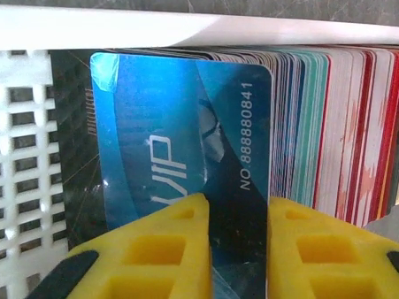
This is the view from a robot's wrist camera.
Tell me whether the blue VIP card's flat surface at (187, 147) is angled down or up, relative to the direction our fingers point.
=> Up
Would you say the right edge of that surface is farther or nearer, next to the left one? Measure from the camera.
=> Nearer
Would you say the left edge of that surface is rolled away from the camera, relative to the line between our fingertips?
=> Yes
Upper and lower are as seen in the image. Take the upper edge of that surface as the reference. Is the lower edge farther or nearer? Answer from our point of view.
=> Farther
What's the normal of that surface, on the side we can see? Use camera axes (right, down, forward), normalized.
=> [-0.53, 0.36, -0.77]
